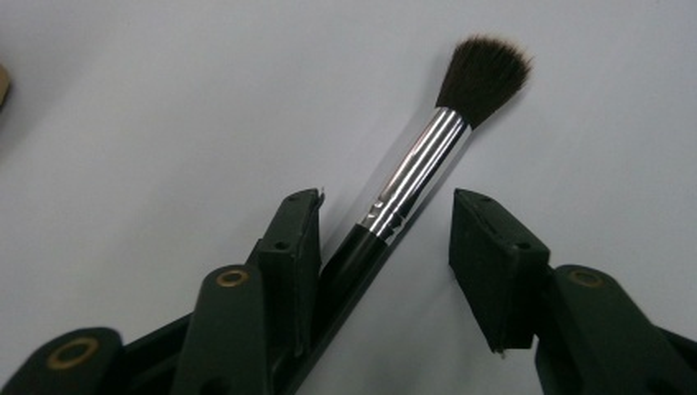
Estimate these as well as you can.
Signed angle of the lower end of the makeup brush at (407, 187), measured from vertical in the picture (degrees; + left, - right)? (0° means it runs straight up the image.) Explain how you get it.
Ends: lower (315, 316); upper (509, 43)
Result: 35
